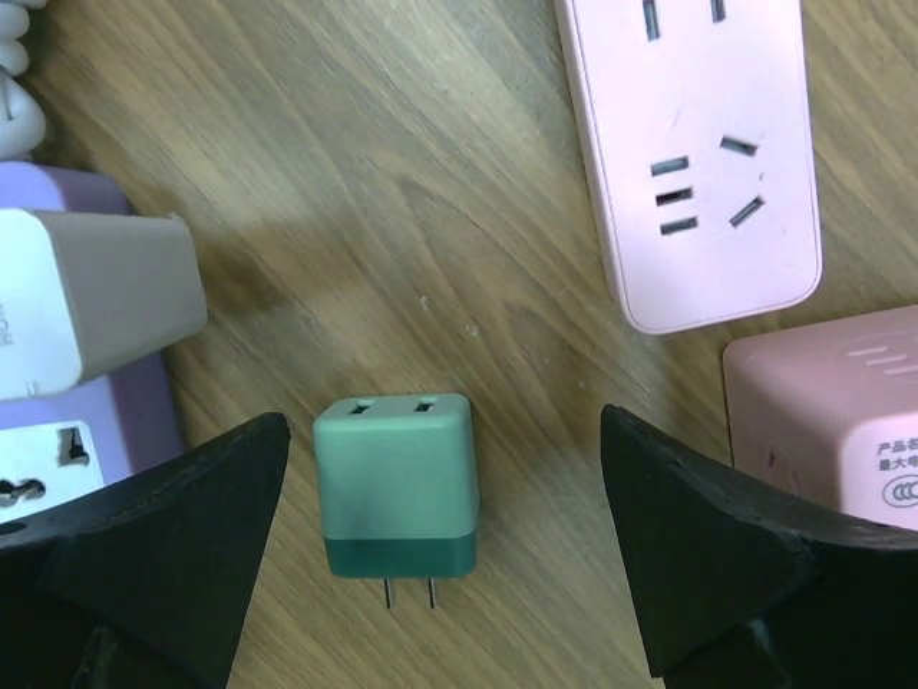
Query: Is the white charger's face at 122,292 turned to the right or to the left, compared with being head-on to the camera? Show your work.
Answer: Normal (right, down, forward): x=0.99, y=-0.12, z=-0.04
Result: right
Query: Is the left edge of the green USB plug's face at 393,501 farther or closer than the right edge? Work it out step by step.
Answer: Normal (right, down, forward): x=-0.12, y=0.17, z=-0.98
Result: farther
